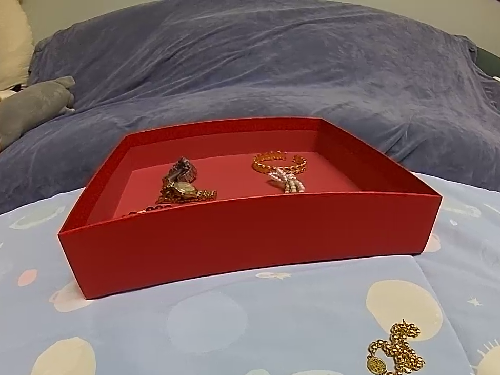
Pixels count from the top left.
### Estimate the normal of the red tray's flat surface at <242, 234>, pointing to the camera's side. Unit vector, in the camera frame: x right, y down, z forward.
[0.18, 0.40, -0.90]

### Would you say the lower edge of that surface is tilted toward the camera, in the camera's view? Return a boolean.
false

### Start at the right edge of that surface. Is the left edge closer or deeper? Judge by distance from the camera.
closer

